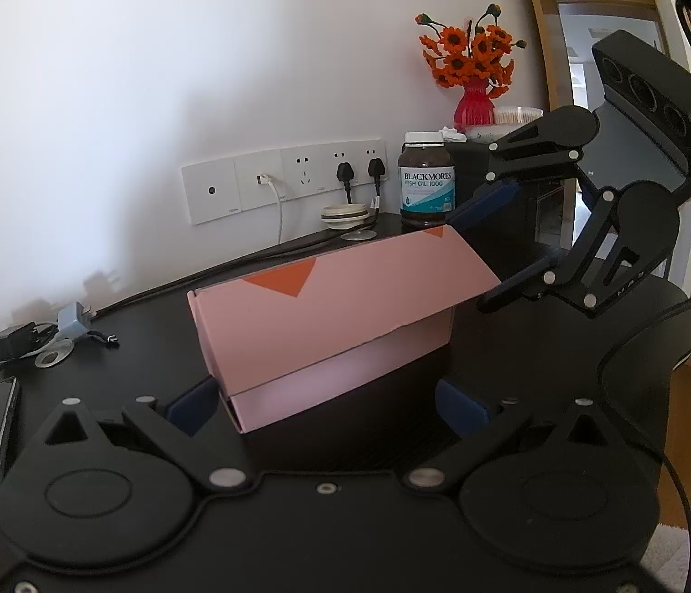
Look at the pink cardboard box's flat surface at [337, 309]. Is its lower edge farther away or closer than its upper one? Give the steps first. Normal (right, down, forward): [0.12, -0.65, -0.75]
Result: Closer
